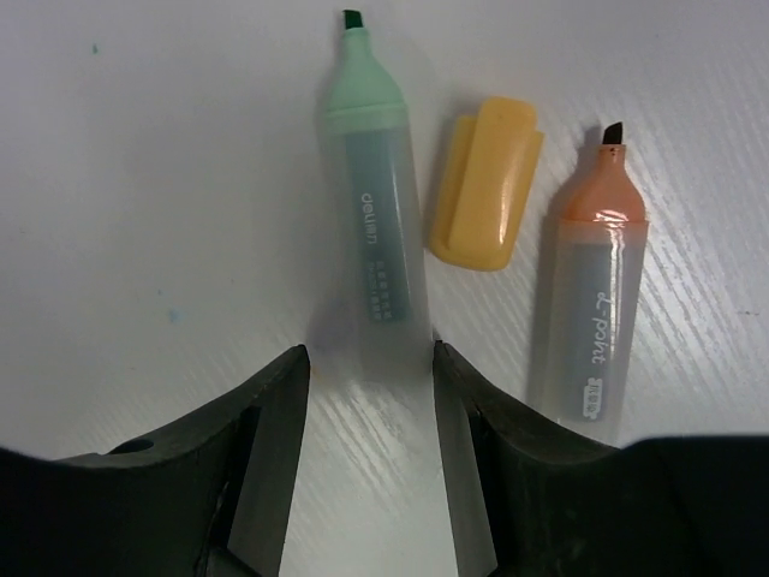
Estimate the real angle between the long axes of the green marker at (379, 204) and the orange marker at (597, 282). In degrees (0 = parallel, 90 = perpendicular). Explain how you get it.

Ends: upper (353, 10); lower (403, 375)
Axis, lower to upper (right, down, forward): [-0.13, -0.96, -0.23]
Other ends: upper (616, 123); lower (576, 435)
Other axis, lower to upper: [0.01, -0.97, -0.25]
Result: 8°

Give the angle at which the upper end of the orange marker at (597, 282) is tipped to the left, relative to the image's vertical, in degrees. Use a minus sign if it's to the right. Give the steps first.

Ends: upper (616, 123); lower (576, 435)
Result: -7

